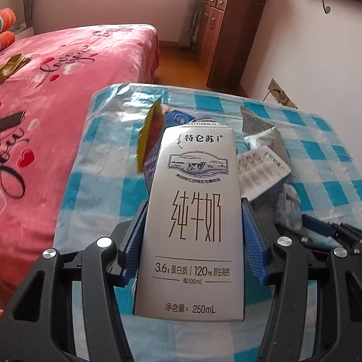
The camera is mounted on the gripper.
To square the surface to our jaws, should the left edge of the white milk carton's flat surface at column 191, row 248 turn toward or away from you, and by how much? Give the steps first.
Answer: Normal (right, down, forward): x=0.06, y=-0.50, z=-0.86
Line between the fingertips: x=1.00, y=0.01, z=-0.06
Result: turn it away from me by 6 degrees
